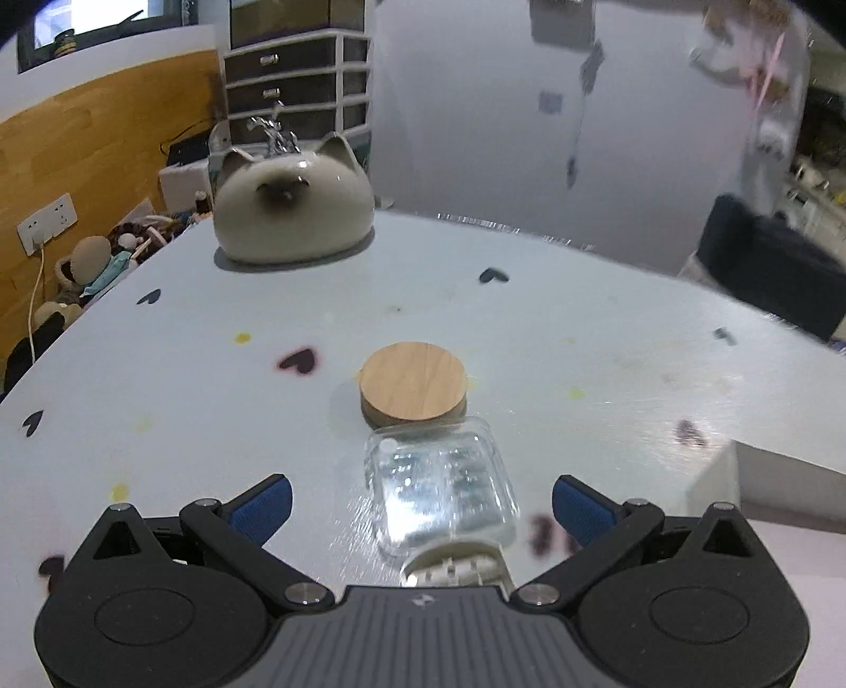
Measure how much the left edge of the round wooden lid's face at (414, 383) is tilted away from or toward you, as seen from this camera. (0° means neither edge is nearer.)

toward me by 1 degree

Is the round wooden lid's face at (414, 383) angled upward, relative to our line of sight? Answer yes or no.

yes

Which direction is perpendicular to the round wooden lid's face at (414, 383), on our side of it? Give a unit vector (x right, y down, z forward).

[0.02, -0.75, -0.66]

